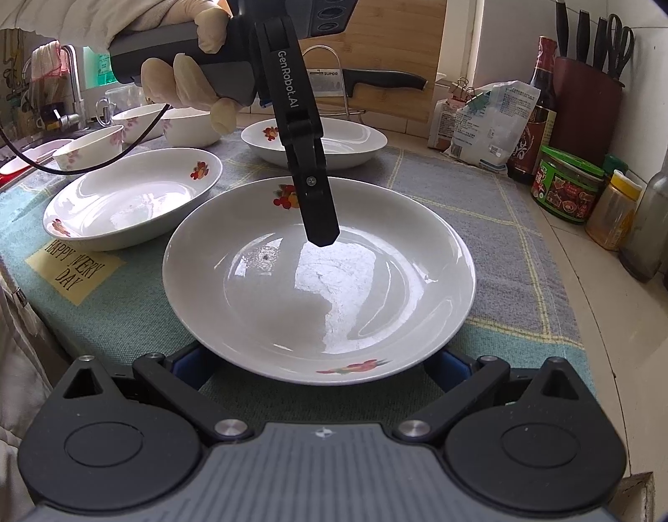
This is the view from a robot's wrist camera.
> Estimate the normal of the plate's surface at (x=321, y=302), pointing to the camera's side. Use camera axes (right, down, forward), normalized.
[0.01, -0.80, -0.60]
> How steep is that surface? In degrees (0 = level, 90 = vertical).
4 degrees
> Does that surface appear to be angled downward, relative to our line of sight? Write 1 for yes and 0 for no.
0
